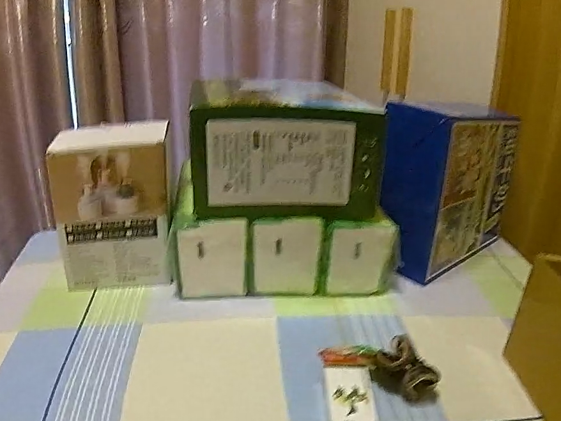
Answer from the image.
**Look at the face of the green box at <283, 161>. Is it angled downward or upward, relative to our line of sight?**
down

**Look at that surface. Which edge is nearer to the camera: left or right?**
left

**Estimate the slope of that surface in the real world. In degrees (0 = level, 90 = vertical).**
89 deg

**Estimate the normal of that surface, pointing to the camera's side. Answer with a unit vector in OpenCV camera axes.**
x=0.15, y=0.35, z=-0.93

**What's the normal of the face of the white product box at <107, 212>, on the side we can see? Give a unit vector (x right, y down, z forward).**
x=0.14, y=0.36, z=-0.92

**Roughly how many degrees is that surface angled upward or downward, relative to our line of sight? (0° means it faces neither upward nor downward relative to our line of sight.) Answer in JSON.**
{"direction": "down", "degrees": 21}

